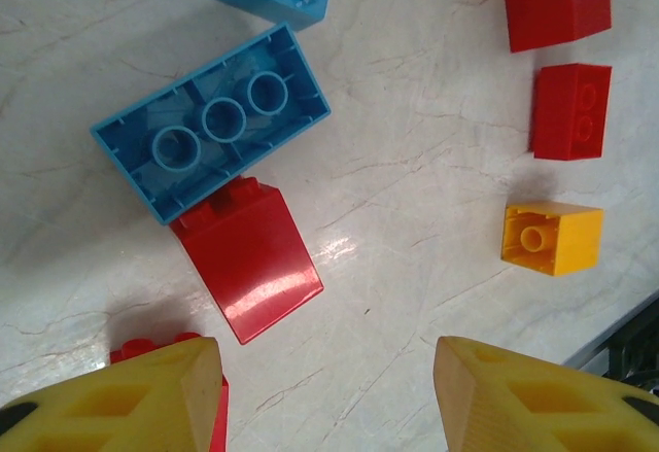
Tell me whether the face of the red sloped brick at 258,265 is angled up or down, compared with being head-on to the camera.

down

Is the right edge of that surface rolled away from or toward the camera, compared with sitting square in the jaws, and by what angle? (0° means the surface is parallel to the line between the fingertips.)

28° away

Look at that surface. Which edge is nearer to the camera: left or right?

left

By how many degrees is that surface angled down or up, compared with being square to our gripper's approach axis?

15° up

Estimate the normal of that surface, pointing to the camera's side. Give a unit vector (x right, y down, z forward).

[0.48, 0.21, -0.85]

